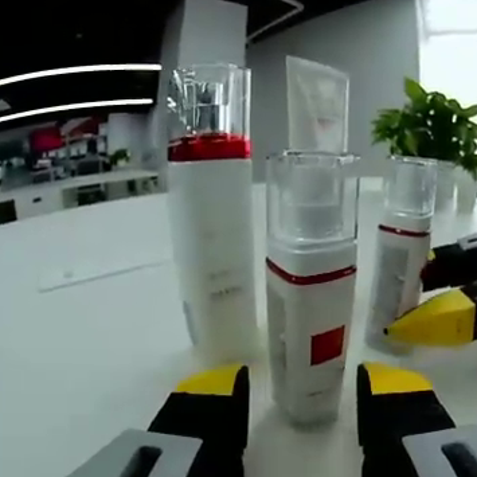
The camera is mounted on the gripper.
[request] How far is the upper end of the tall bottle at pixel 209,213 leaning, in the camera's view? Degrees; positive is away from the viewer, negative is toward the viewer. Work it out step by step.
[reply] Ends: upper 208,64; lower 226,362
Axis, lower to upper (right, down, forward): (-0.06, -0.97, -0.23)
Result: -11
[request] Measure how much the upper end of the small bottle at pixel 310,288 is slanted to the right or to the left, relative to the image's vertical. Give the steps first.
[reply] Ends: upper 315,152; lower 303,424
Result: 3° right
